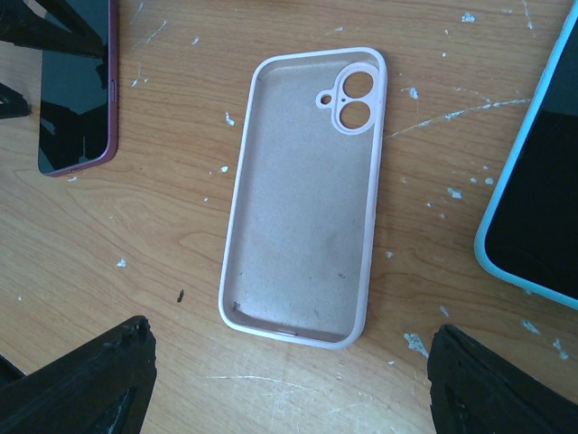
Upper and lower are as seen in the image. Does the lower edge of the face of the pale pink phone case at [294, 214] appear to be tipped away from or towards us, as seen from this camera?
towards
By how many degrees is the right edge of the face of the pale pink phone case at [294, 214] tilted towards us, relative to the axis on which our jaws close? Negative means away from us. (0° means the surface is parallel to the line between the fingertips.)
20
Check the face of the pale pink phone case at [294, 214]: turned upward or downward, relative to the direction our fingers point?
up
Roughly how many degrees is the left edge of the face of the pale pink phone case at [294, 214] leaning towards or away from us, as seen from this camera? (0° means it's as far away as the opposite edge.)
21° away
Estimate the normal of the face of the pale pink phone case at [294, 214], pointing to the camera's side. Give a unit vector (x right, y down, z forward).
(-0.37, -0.18, -0.91)
